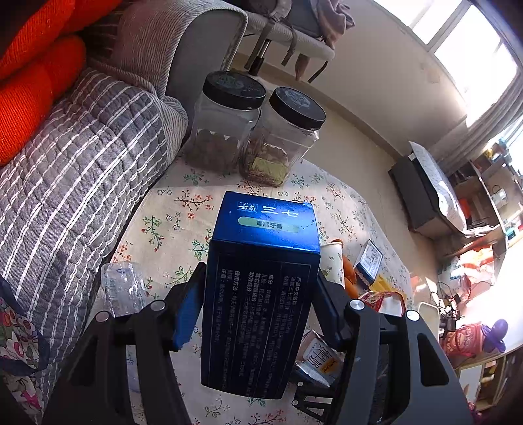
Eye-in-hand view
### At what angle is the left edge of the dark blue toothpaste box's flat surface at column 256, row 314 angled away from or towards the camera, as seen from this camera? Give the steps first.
Normal (right, down, forward): (0.04, 0.00, -1.00)
Result: towards the camera by 1°

